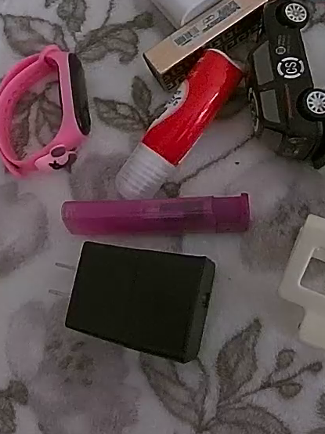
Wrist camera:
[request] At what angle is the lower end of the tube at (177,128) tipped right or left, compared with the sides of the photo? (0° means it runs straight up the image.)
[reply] 36° left
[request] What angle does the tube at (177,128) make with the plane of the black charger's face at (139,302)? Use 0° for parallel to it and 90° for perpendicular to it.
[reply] 6°
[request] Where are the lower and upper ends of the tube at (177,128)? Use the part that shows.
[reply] (124,198) and (229,57)
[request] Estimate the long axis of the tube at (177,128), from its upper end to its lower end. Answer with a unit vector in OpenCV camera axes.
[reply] x=-0.59, y=0.79, z=0.13
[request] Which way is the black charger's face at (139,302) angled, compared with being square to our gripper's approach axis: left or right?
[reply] left
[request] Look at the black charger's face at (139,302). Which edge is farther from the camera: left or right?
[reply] left
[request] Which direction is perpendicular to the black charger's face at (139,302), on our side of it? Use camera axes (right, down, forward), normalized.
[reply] x=-0.28, y=-0.18, z=-0.94
